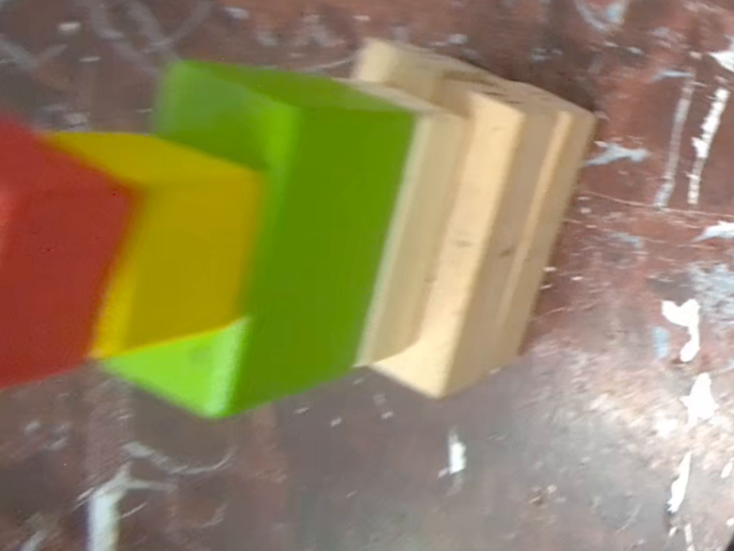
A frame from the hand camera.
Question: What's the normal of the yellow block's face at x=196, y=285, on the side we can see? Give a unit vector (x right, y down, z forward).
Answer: (0.66, 0.38, -0.65)

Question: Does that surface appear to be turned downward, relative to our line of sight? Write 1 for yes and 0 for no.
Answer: 1

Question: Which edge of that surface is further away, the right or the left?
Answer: Right.

